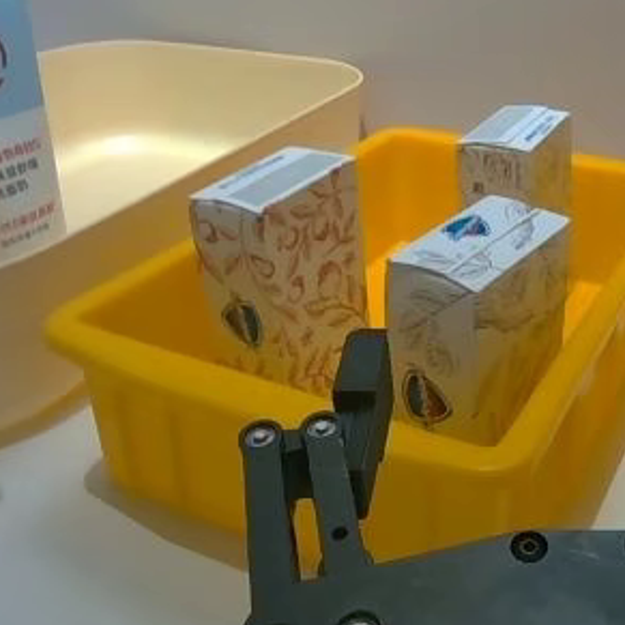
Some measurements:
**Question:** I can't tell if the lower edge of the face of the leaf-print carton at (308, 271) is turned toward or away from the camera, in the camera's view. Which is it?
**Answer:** away from the camera

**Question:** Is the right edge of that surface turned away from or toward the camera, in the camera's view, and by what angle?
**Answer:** away from the camera by 54°

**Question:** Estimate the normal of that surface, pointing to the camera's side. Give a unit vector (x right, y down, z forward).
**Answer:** [0.80, 0.21, -0.57]

